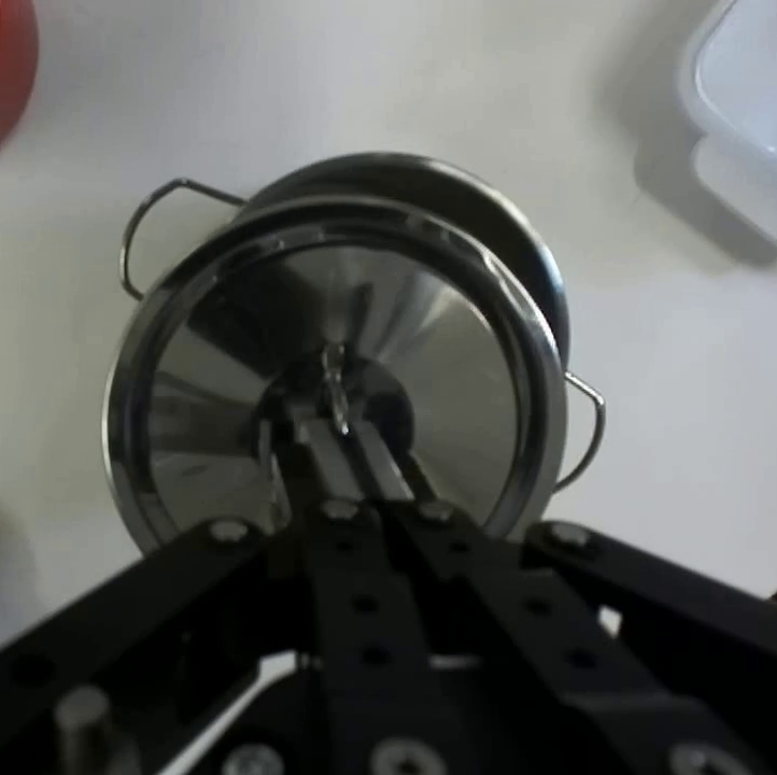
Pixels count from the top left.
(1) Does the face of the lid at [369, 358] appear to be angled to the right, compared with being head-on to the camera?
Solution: Yes
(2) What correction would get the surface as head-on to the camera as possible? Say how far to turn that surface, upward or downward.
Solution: Turn it 12 deg up
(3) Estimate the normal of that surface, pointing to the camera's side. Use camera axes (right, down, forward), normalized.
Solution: x=0.17, y=0.24, z=-0.96
